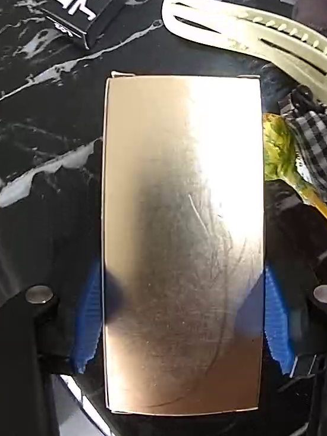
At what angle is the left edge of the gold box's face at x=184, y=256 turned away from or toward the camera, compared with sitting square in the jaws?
0 degrees
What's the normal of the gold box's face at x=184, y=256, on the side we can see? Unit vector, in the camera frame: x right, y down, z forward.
x=-0.02, y=0.02, z=-1.00
